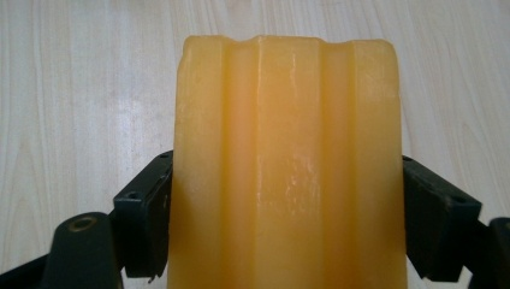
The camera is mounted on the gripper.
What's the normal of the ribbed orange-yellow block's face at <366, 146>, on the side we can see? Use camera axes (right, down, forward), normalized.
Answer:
x=0.00, y=-0.09, z=-1.00
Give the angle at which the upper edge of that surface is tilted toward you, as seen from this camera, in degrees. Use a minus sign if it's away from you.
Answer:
-5
